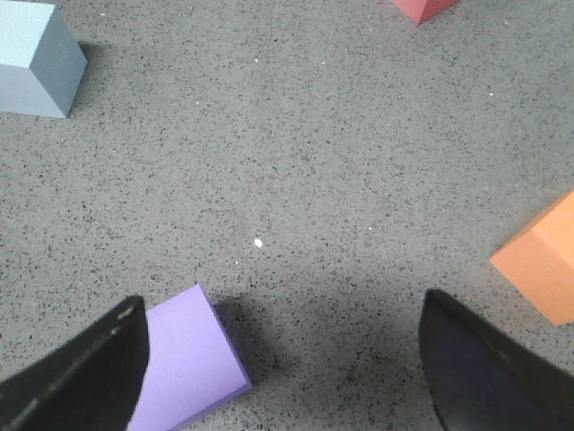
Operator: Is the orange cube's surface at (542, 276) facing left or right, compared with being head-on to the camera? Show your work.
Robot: Normal (right, down, forward): [-0.79, 0.56, -0.24]
Result: Left
